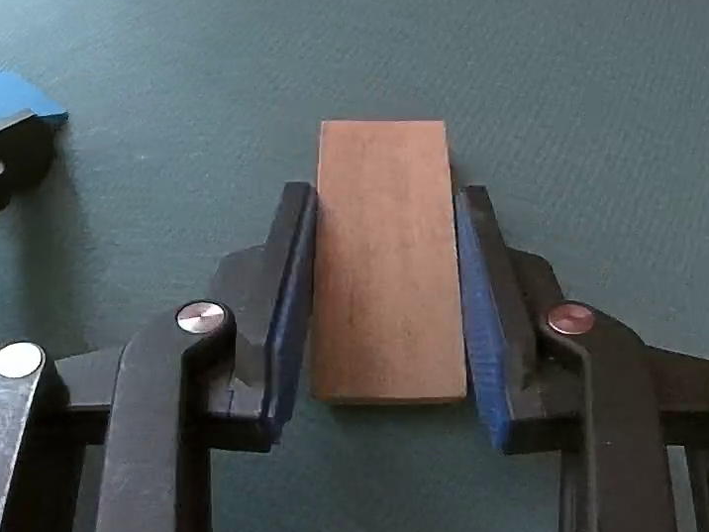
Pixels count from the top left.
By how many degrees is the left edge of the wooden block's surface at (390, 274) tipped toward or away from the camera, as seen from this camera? 1° away
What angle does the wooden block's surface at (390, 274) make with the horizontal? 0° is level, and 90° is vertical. 3°
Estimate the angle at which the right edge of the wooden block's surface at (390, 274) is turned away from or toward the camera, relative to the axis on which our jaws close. 2° toward
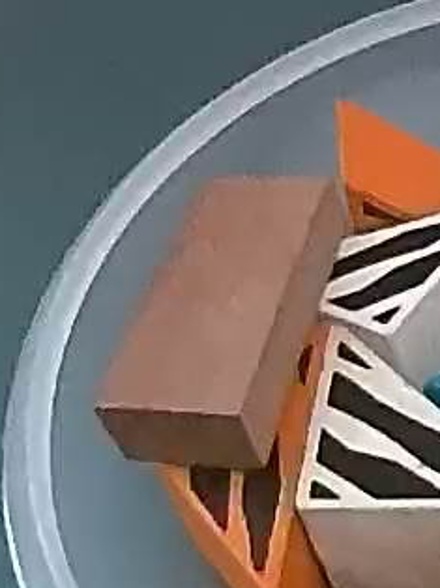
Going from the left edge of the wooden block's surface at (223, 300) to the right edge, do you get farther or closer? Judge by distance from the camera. Closer
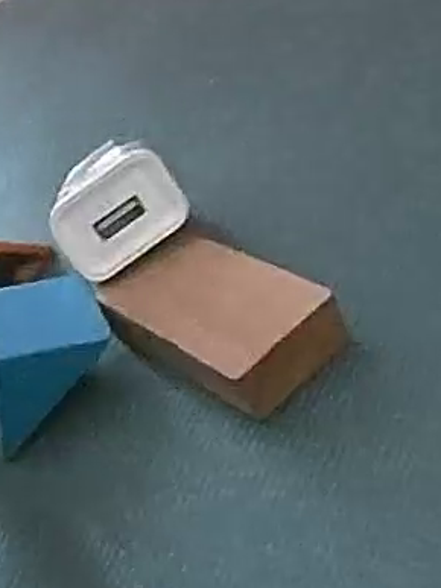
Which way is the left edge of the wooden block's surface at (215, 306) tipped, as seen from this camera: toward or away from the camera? Away
